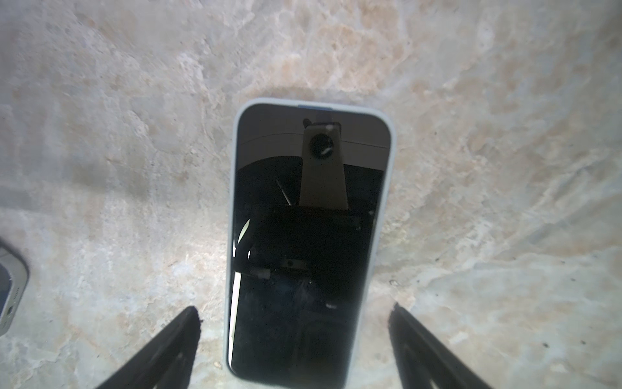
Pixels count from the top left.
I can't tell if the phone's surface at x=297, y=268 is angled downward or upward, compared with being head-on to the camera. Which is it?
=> downward
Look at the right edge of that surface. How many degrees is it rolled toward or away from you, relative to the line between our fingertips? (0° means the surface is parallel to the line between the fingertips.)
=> 6° toward me
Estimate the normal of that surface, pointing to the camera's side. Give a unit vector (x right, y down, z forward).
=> [-0.02, 0.21, -0.98]
